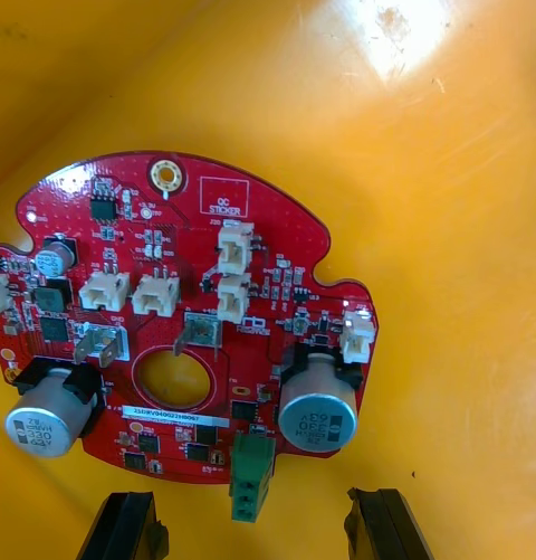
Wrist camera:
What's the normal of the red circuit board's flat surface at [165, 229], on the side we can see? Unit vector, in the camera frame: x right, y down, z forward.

x=-0.04, y=0.41, z=-0.91

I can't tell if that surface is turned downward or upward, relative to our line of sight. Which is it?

Down.

